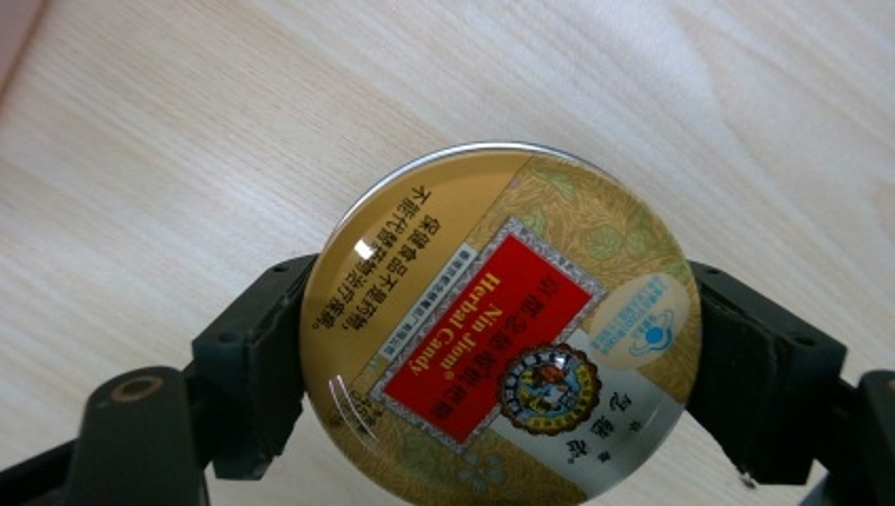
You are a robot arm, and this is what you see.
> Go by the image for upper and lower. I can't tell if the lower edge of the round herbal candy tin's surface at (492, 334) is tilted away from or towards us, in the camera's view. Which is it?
Away from us.
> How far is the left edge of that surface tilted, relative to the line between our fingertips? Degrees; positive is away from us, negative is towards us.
1
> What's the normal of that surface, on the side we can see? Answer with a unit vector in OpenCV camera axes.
x=-0.01, y=0.21, z=-0.98
